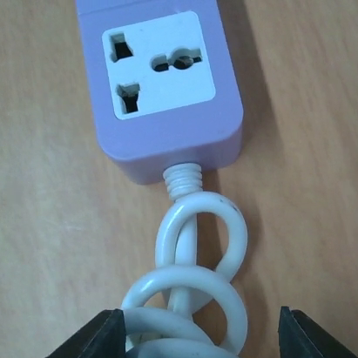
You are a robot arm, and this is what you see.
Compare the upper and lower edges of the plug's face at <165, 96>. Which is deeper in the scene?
The upper edge
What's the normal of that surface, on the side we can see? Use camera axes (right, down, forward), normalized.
(-0.11, -0.23, -0.97)
